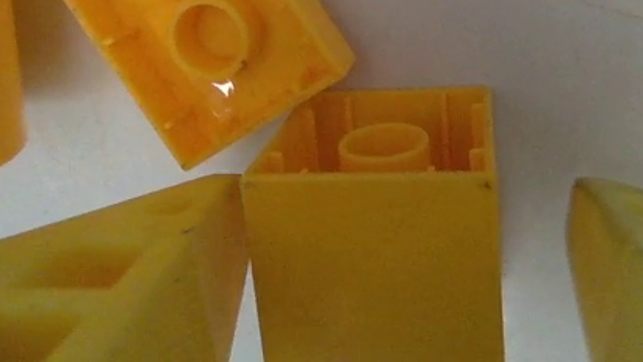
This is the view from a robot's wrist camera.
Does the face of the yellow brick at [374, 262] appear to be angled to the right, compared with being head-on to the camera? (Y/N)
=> N
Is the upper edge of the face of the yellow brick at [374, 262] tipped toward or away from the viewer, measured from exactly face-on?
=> toward
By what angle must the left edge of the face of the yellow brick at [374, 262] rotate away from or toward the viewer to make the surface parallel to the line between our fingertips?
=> turn it 5 deg toward the viewer
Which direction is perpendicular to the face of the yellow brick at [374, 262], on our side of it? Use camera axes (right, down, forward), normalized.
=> (-0.22, 0.45, -0.87)
